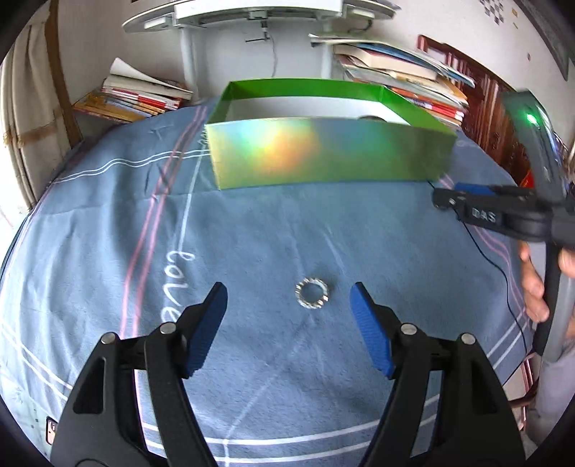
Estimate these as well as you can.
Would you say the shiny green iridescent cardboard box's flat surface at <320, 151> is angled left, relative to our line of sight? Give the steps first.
Normal (right, down, forward): (0.12, 0.78, -0.62)
Result: No.
